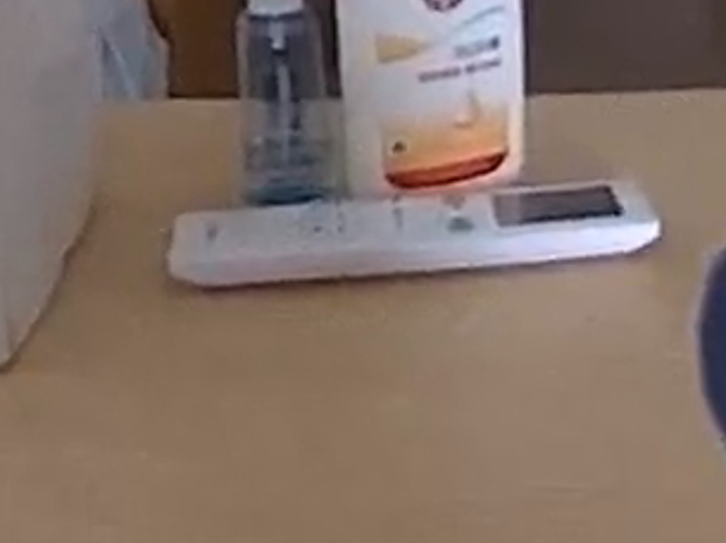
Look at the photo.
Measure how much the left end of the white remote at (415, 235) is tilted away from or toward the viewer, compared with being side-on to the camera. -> 3 degrees toward the viewer
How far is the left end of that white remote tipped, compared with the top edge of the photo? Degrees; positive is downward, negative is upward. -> 4
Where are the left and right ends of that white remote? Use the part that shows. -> (169, 249) and (659, 213)
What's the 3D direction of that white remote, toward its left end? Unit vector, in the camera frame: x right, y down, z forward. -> (-1.00, 0.06, -0.01)
